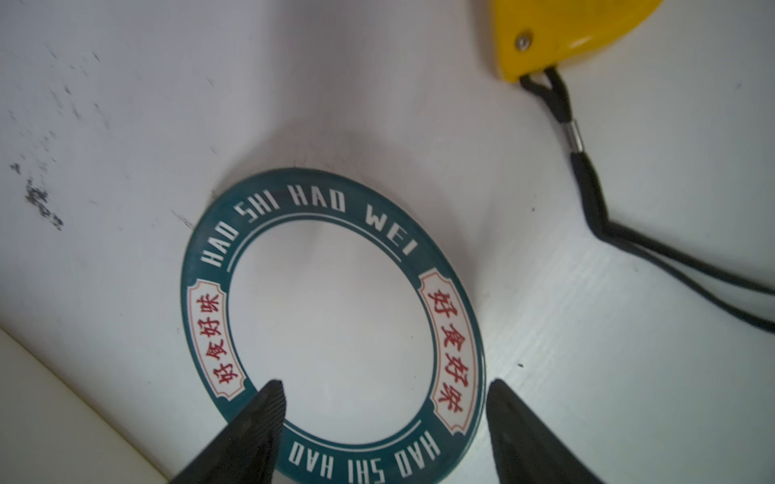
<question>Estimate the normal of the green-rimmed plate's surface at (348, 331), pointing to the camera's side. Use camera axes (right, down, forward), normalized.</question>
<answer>(-0.29, 0.23, -0.93)</answer>
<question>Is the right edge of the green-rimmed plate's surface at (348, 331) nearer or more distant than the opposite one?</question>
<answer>nearer</answer>
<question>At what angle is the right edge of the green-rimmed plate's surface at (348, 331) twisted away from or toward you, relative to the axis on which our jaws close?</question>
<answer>toward me by 17 degrees</answer>
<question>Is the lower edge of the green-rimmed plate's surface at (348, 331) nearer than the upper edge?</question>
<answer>nope</answer>
